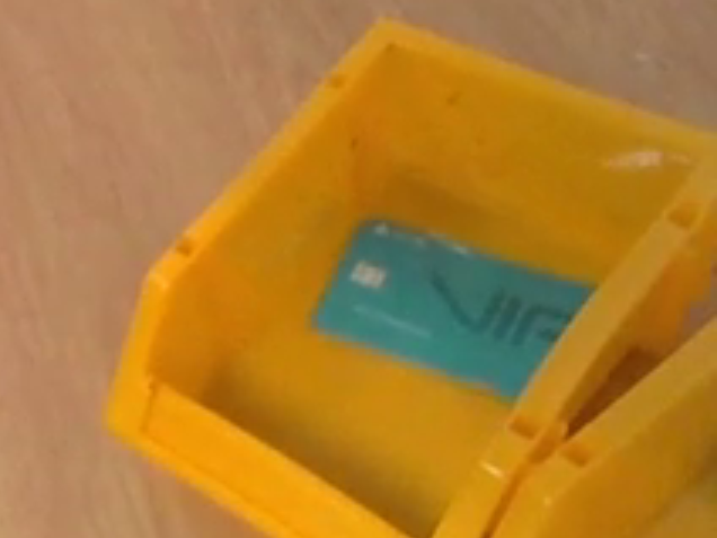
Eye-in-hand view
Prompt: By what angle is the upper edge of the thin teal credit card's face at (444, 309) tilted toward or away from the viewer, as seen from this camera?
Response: Away by 32°

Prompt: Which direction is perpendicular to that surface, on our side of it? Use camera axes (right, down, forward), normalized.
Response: (-0.01, -0.55, -0.84)

